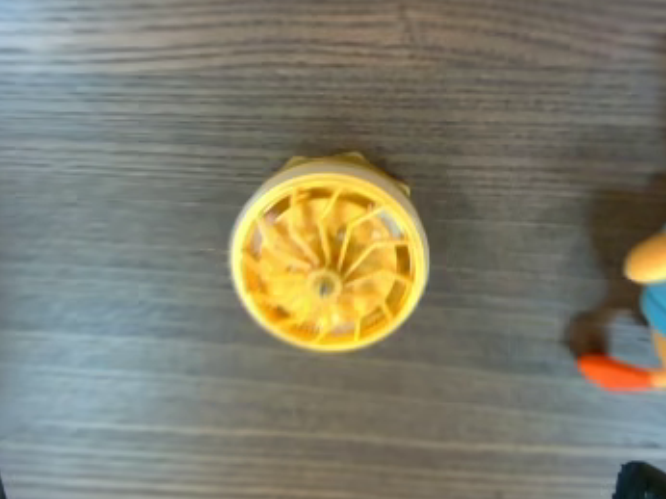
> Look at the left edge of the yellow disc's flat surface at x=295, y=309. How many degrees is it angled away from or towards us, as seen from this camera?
Away from us by 8 degrees.
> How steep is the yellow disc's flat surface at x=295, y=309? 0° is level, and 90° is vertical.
0 degrees.
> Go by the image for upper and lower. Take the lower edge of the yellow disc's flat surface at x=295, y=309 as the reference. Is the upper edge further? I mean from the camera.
No.
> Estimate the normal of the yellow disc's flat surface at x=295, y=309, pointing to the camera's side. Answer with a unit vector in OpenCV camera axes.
[-0.07, 0.37, -0.93]
